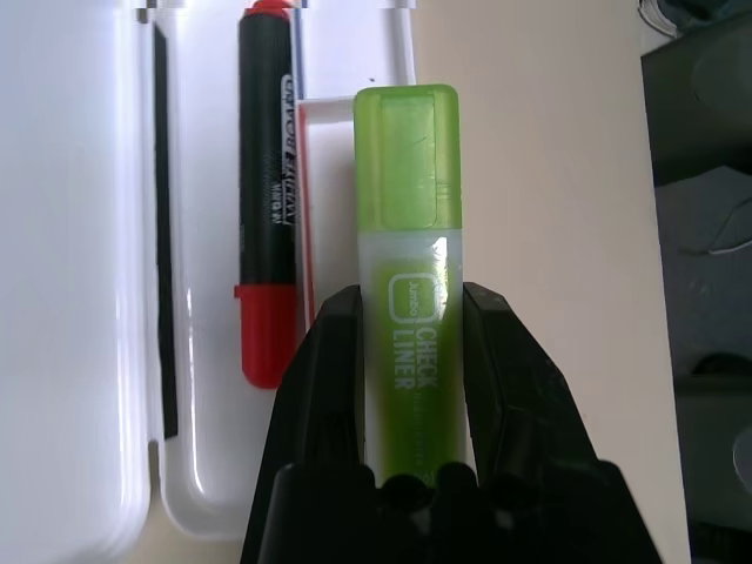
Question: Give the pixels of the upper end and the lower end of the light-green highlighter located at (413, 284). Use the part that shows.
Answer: (411, 85) and (415, 484)

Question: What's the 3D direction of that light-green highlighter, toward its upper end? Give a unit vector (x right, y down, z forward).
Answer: [-0.02, -1.00, -0.07]

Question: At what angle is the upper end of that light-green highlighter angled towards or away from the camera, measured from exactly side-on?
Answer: Towards the camera by 6°

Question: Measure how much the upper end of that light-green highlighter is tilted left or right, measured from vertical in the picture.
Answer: Left by 1°

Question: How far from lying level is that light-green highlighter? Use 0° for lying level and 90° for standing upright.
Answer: 10°

